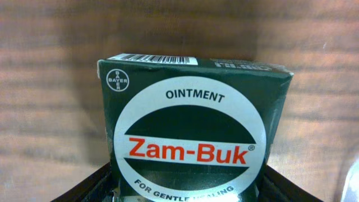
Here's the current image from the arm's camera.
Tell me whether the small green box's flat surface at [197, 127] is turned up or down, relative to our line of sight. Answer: Down.
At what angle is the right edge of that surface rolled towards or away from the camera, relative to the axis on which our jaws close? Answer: 0 deg.
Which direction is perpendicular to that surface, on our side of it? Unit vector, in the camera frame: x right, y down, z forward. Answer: [0.00, 0.29, -0.96]
